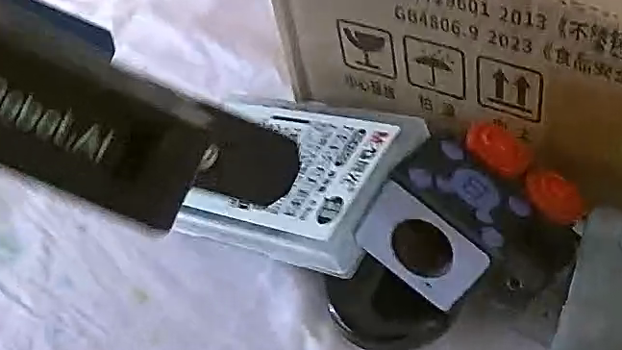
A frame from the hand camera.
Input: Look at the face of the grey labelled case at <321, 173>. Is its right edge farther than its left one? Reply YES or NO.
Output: NO
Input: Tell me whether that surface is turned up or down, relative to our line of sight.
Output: up
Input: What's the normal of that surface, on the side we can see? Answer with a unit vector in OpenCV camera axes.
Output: [-0.38, -0.66, -0.65]
